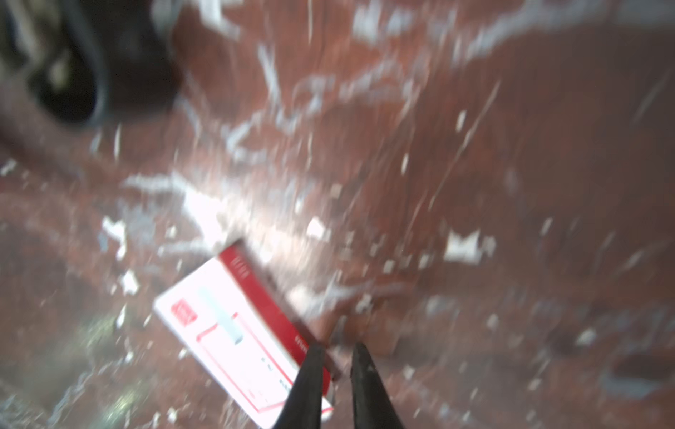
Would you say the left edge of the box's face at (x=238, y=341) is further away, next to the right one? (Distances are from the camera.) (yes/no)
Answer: Yes.
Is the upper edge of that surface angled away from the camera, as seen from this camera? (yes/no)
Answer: No.
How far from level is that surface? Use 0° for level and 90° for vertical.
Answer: 2°.
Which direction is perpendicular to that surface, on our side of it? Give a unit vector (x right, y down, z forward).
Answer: (-0.17, 0.28, -0.95)
